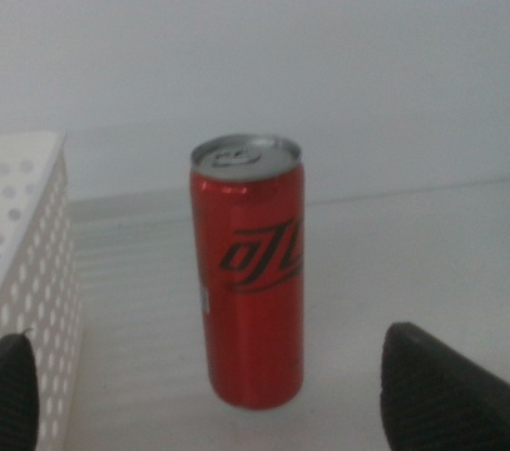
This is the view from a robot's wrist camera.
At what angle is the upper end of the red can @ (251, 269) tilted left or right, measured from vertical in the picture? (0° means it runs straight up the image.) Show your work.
Ends: upper (244, 134); lower (258, 408)
Result: left by 3°
